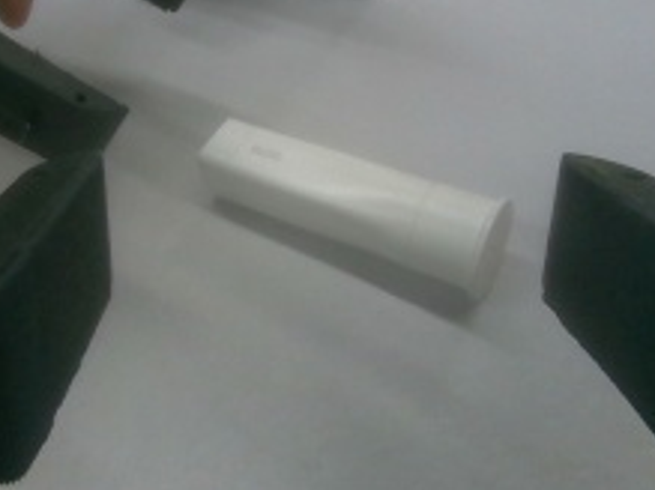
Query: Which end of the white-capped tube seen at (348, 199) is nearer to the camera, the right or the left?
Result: Right.
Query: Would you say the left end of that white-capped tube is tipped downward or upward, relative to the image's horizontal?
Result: Up.
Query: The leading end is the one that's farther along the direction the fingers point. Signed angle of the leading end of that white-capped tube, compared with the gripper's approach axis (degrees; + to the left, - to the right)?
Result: 54
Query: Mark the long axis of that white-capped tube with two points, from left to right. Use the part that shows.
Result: (202, 148) and (503, 254)
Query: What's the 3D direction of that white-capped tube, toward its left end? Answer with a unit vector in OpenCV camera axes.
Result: x=-0.85, y=-0.33, z=0.42
